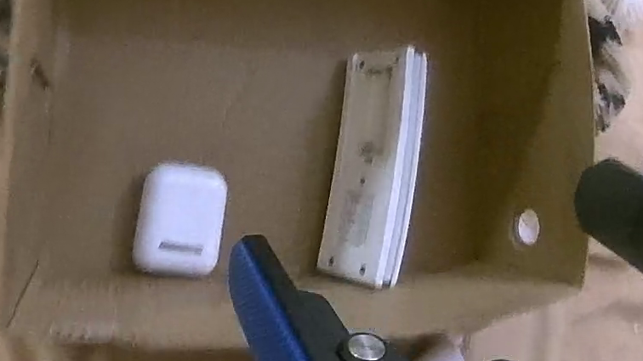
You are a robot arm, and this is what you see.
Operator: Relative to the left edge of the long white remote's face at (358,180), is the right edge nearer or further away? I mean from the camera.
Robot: nearer
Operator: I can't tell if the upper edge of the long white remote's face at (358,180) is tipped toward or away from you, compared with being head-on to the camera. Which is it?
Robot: away
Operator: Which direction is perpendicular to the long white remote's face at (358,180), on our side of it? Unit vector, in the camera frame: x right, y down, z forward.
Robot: x=-0.67, y=-0.17, z=-0.72
